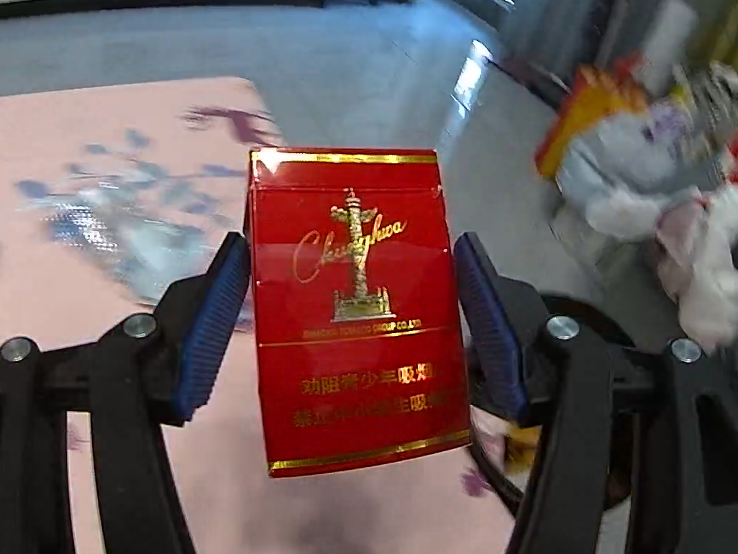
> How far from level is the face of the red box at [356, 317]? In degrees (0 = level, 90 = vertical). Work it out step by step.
Normal (right, down, forward): x=0.27, y=-0.14, z=-0.95
Up: x=0.25, y=-0.58, z=-0.78
Result: 27 degrees
